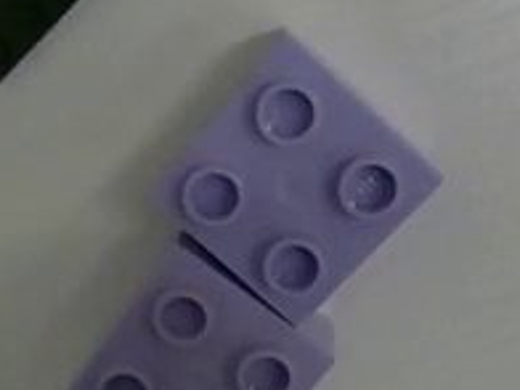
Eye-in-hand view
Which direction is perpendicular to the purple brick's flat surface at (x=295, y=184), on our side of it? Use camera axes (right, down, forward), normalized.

[0.00, 0.25, -0.97]

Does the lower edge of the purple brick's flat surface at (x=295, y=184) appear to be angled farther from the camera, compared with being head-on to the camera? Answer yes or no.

yes

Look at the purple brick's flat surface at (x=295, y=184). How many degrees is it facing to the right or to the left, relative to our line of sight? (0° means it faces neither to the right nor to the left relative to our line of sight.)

right by 2 degrees

